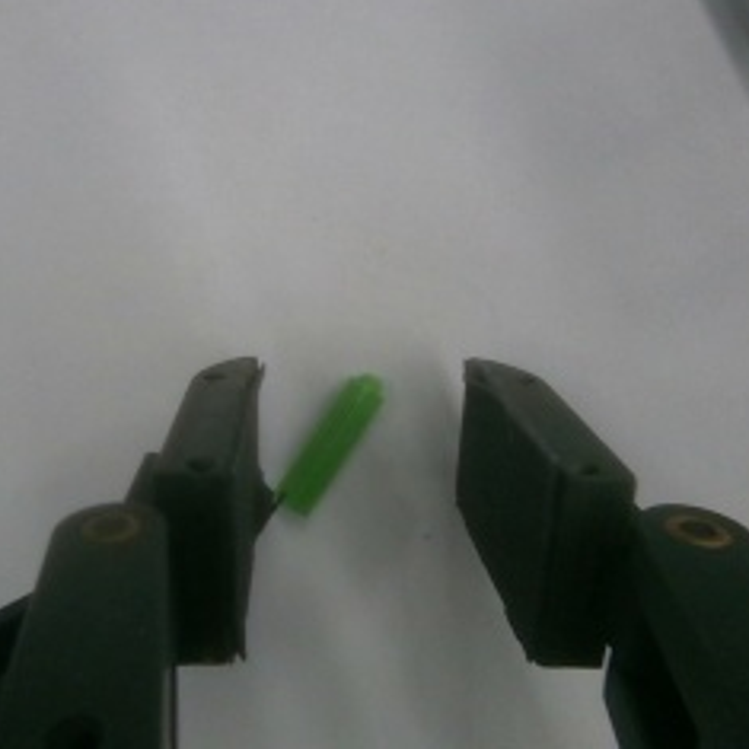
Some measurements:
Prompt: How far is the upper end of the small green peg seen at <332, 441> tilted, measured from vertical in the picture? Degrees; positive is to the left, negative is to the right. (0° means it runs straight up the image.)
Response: -33

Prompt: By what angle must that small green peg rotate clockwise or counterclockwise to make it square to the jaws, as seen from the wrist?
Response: Turn it CCW by 35°

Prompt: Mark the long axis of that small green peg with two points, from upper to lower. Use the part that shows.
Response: <374, 375> and <290, 507>

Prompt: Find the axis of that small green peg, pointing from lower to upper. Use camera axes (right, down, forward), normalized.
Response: (0.53, -0.84, 0.15)

